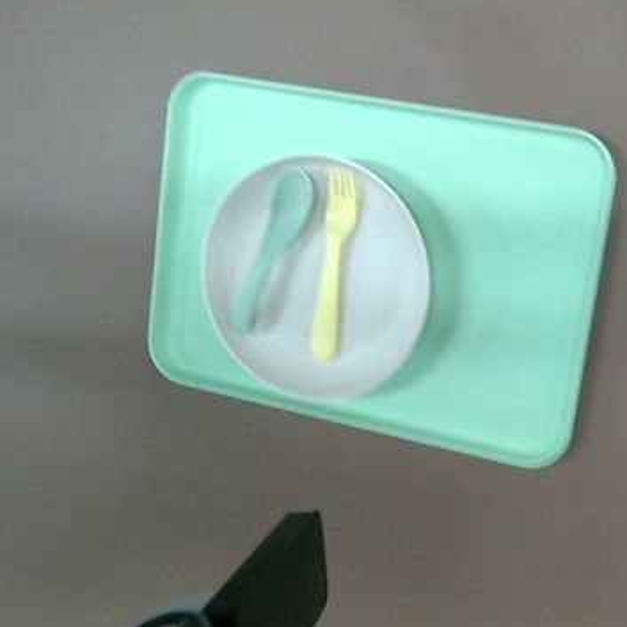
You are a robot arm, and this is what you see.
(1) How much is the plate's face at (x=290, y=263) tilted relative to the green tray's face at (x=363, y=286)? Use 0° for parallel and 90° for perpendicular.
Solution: 1°
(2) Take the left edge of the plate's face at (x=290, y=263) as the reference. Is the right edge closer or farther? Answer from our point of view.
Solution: closer
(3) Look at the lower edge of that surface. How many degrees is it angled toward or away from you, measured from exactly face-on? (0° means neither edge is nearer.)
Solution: away by 6°
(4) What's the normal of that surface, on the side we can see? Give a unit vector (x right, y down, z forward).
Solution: [-0.50, 0.16, -0.85]
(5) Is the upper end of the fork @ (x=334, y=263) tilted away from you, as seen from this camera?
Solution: no
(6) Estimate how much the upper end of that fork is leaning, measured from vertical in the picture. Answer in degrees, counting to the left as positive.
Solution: -8
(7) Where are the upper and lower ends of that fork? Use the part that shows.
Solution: (x=348, y=168) and (x=320, y=359)
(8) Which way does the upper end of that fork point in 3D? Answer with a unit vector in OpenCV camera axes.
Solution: [0.12, -0.97, -0.23]
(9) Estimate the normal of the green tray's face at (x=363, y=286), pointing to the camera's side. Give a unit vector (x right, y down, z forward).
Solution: [-0.50, 0.15, -0.85]
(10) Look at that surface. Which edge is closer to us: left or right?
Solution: right
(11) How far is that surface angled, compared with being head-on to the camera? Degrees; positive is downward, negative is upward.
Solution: 7
